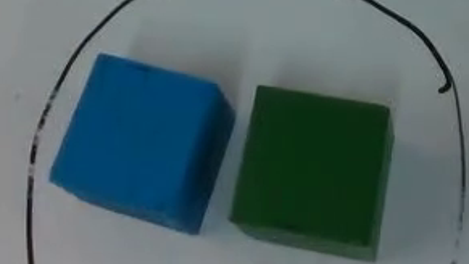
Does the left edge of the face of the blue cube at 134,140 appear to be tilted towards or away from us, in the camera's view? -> Away.
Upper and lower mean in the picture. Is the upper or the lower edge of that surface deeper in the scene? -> Upper.
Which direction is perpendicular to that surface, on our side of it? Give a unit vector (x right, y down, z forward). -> x=-0.18, y=-0.20, z=-0.96
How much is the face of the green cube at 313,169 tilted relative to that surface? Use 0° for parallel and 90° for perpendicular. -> 1°.
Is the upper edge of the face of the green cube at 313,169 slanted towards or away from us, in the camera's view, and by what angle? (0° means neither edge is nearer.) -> Away by 9°.
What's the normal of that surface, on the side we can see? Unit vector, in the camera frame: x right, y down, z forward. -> x=-0.17, y=-0.19, z=-0.97
